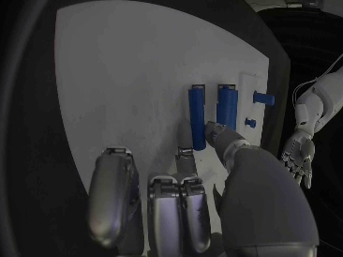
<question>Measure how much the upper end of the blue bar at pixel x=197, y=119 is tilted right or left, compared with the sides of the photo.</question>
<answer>left by 2 degrees</answer>
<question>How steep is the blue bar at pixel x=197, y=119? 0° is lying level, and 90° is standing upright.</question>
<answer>1 degree</answer>
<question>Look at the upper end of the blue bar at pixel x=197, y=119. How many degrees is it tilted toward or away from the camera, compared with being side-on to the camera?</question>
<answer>toward by 14 degrees</answer>
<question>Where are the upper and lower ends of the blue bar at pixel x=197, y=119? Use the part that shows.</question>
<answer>x=196, y=87 and x=198, y=150</answer>
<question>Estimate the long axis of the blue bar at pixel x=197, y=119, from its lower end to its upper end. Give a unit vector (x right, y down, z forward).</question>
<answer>(-0.13, -0.96, -0.26)</answer>
